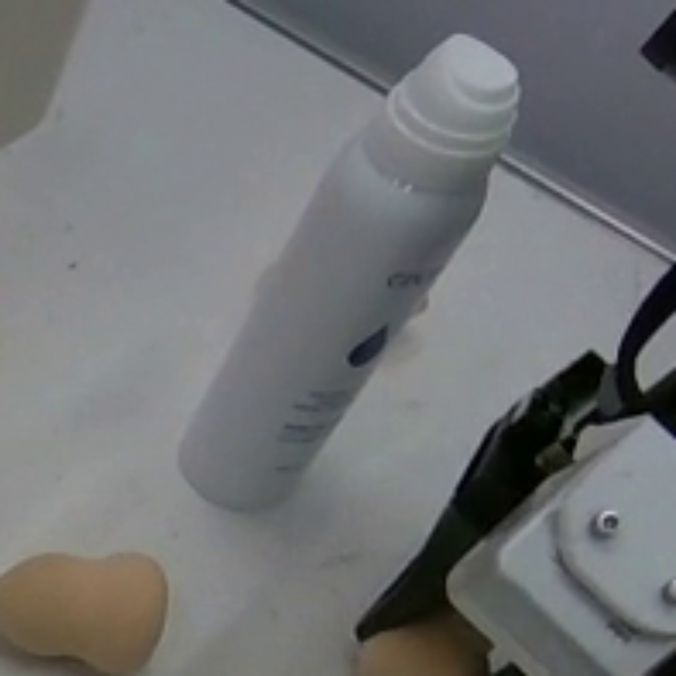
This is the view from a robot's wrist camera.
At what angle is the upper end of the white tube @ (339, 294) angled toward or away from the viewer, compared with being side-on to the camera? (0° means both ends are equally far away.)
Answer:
34 degrees toward
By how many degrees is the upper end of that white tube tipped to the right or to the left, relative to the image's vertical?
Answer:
32 degrees right
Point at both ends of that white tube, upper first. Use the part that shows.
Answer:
(496, 48) and (209, 500)
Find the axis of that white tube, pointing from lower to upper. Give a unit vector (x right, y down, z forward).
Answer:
[0.41, -0.71, -0.57]
